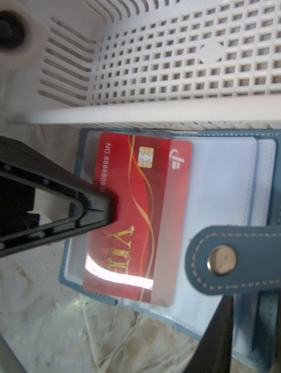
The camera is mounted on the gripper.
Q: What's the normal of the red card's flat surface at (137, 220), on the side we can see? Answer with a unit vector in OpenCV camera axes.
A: [-0.69, -0.05, -0.73]
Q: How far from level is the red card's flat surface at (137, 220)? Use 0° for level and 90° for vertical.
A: 7 degrees
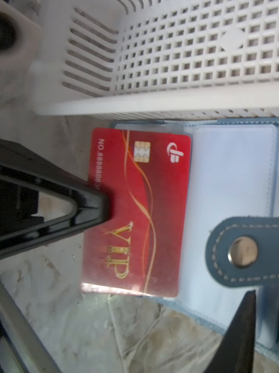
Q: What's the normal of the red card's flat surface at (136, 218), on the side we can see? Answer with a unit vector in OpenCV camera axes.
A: [-0.62, 0.00, -0.78]
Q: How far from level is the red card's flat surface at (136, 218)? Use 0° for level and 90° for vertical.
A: 18 degrees
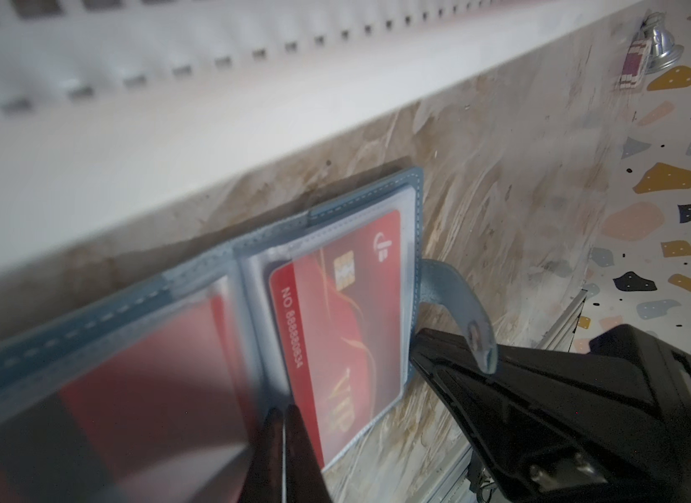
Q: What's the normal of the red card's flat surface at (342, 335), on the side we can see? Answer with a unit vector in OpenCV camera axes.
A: [0.71, 0.24, -0.67]
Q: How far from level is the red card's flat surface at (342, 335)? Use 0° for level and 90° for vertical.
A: 2 degrees
